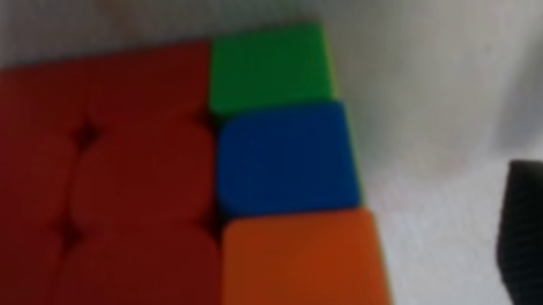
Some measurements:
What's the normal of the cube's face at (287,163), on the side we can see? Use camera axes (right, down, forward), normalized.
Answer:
x=-0.08, y=-0.67, z=-0.73
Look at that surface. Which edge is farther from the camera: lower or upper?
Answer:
the upper edge
